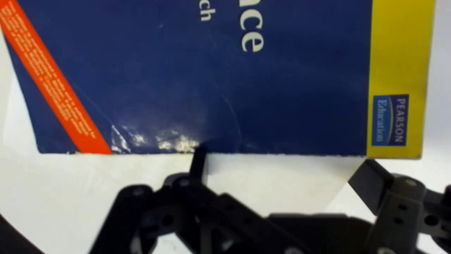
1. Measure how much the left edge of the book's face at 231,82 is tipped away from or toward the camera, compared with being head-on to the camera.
14° away from the camera
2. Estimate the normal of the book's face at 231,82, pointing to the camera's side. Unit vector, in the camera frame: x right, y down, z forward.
(-0.26, 0.29, -0.92)
